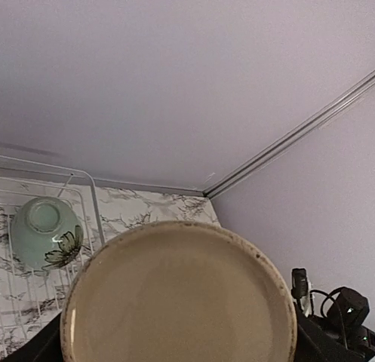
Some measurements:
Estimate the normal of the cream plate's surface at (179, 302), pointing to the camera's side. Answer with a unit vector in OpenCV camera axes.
[0.12, -0.40, -0.91]
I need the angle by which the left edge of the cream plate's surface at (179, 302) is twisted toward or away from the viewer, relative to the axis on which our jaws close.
toward the viewer by 6 degrees
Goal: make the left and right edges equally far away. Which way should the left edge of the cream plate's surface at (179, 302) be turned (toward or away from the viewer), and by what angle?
turn it away from the viewer by 6 degrees
